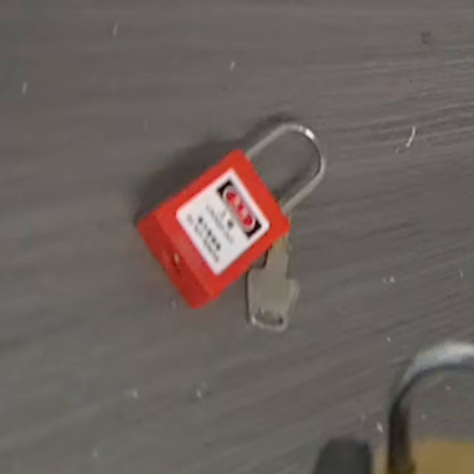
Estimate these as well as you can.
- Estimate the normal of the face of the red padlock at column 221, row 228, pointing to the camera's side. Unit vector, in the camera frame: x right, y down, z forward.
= [0.43, -0.25, -0.87]
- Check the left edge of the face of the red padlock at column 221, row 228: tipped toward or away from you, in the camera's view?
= toward
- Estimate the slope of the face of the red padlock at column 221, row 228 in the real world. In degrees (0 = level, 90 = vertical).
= 1 deg
